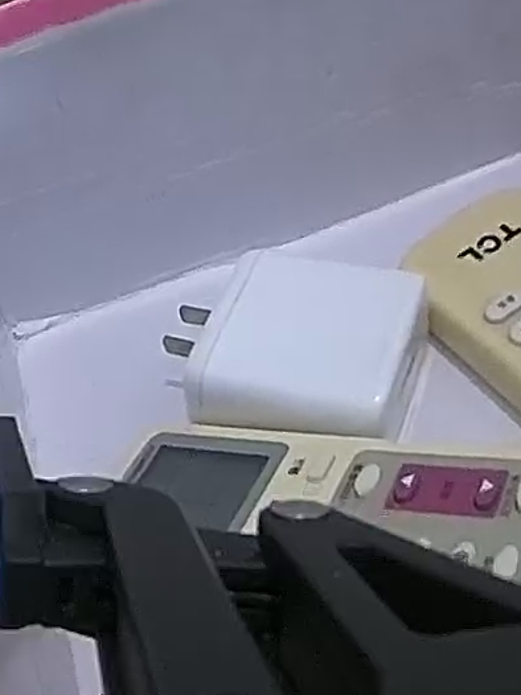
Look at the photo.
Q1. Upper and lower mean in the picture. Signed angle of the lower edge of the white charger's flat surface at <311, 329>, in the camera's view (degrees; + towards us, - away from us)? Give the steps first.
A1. Normal (right, down, forward): [-0.05, -0.71, -0.70]
Result: 46

